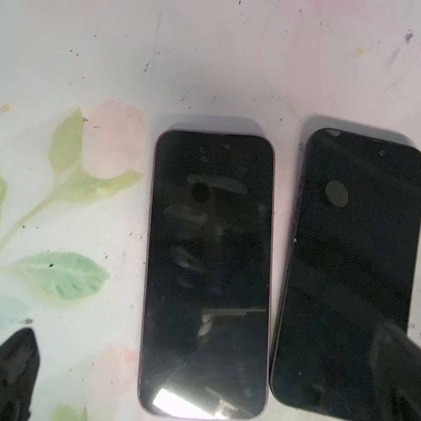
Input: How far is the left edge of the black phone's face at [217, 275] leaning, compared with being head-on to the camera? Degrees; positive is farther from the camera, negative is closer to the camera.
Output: -4
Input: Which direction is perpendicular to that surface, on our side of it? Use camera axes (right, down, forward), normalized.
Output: [0.04, 0.07, -1.00]
